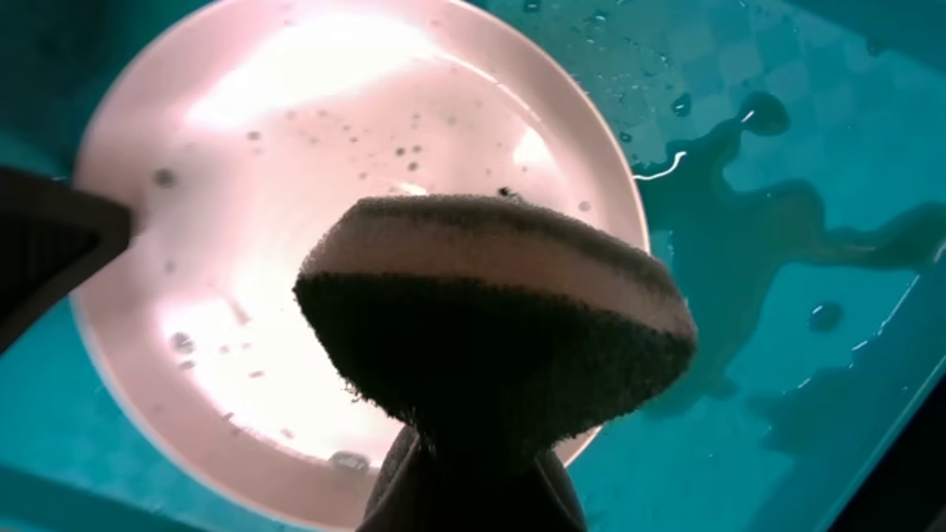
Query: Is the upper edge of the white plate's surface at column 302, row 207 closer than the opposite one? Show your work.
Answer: Normal (right, down, forward): [-0.01, 0.27, -0.96]
Result: yes
